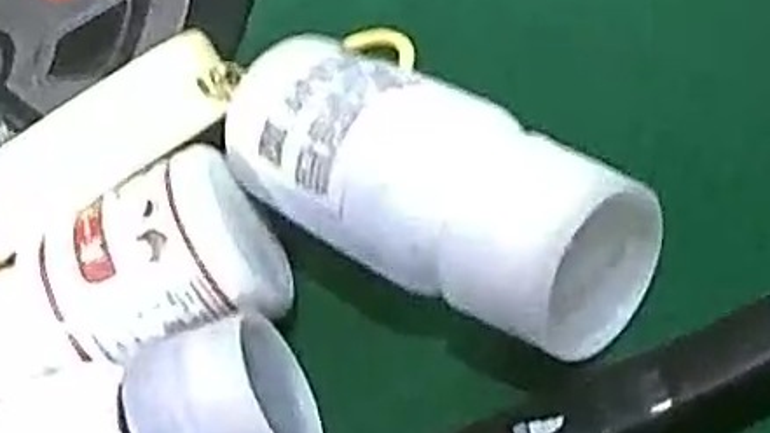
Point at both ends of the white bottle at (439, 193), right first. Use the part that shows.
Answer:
(643, 297) and (236, 86)
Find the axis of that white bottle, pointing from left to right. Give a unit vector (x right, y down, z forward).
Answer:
[0.71, 0.40, -0.57]
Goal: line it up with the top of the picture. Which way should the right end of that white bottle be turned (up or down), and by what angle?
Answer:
turn it up by 27°
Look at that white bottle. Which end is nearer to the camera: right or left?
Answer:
the right end
